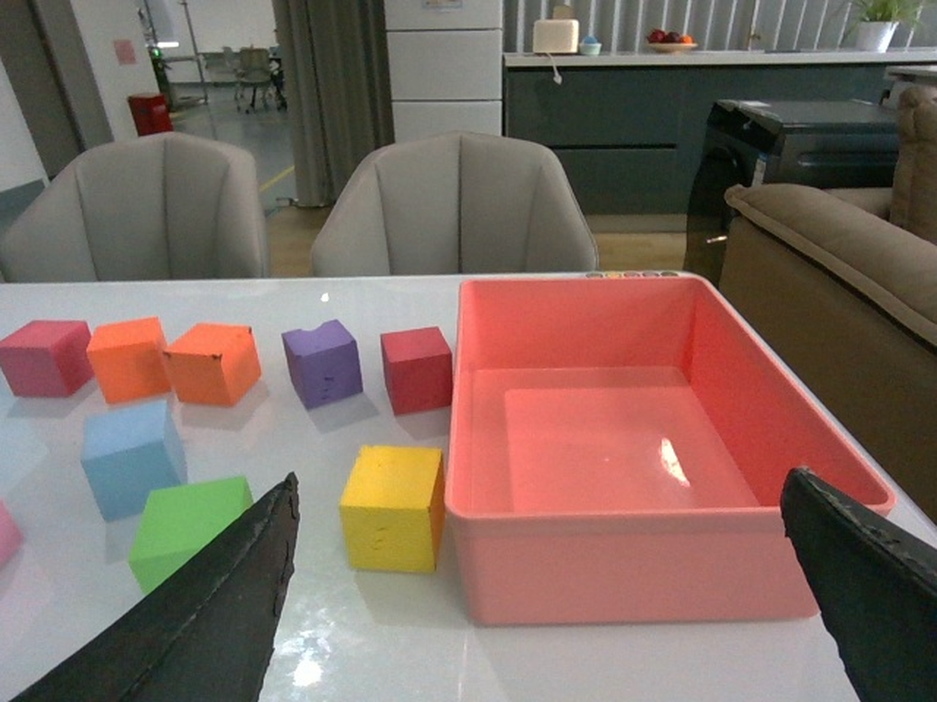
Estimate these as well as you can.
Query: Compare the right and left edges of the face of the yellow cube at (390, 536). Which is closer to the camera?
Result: right
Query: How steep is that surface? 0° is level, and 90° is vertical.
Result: 90 deg
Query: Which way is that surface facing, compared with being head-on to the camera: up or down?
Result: down
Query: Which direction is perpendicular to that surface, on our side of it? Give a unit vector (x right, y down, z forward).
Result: [-0.11, 0.50, -0.86]
